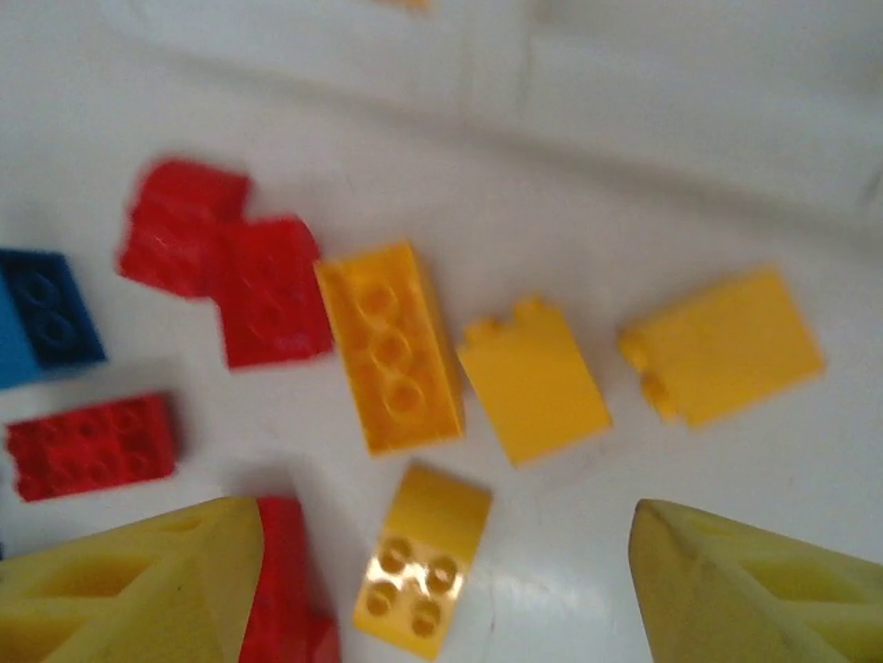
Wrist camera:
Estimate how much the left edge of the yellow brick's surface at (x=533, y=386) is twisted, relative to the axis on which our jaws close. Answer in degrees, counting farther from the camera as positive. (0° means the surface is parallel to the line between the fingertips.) 10
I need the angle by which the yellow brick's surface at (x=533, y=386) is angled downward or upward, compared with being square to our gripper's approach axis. 23° up
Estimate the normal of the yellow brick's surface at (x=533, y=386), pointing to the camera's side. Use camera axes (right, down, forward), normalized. x=-0.18, y=0.06, z=-0.98
